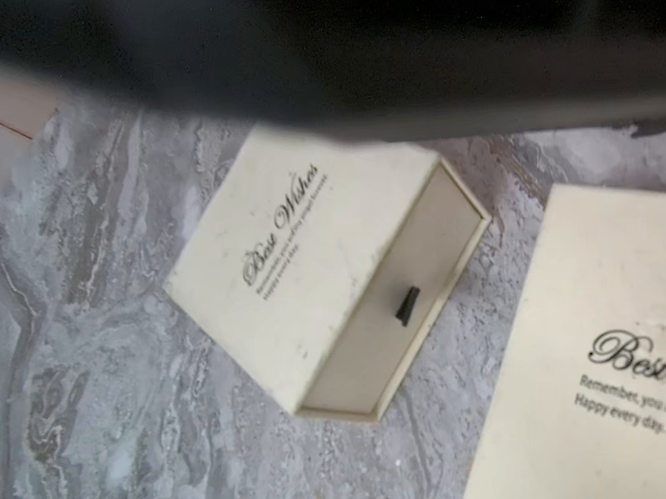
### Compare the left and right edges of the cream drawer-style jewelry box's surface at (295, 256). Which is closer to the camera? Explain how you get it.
Normal (right, down, forward): [-0.67, -0.38, -0.64]
Result: right

